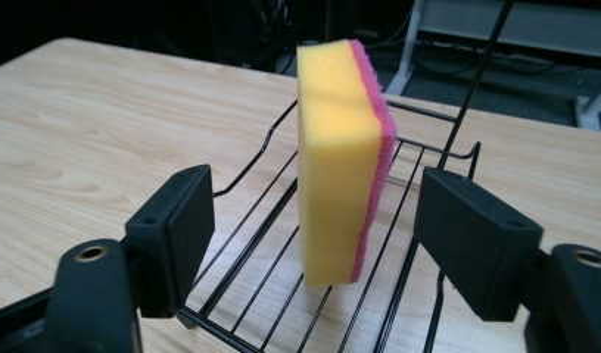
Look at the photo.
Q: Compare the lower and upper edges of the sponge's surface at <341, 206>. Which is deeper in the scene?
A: Lower
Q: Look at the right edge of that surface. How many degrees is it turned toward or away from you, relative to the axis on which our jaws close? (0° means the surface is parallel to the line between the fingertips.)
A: Toward by 3 degrees
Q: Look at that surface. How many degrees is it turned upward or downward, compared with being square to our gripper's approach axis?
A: Down by 30 degrees
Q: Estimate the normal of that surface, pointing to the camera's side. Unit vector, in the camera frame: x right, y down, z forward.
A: (-0.02, 0.73, -0.68)
